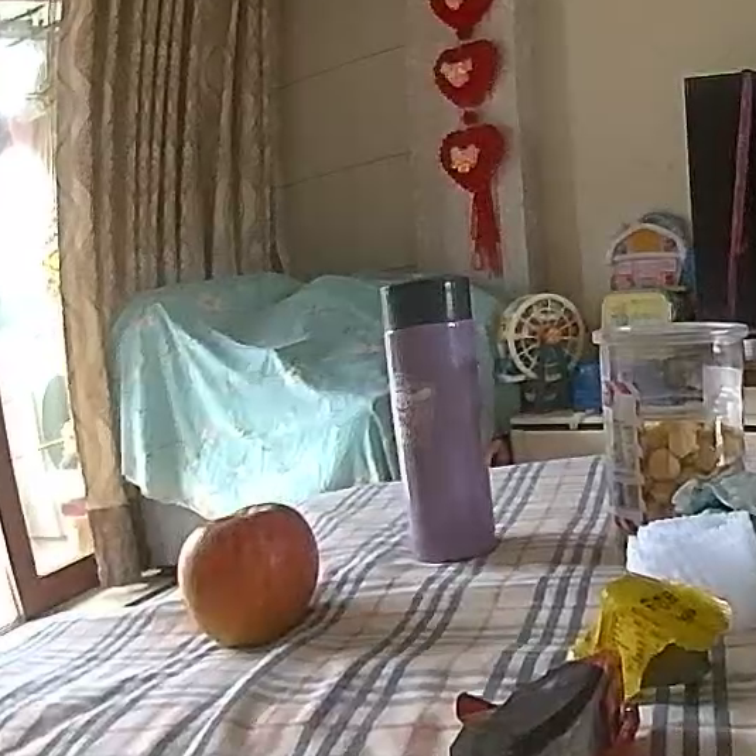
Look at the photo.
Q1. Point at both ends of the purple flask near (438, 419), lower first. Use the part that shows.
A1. (454, 561) and (427, 277)

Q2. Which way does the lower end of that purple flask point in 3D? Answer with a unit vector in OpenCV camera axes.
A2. x=0.11, y=0.99, z=0.01

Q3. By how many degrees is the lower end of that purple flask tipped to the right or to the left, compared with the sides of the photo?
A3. 5 degrees to the right

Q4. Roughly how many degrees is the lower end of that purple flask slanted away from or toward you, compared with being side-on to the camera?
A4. 4 degrees away from me

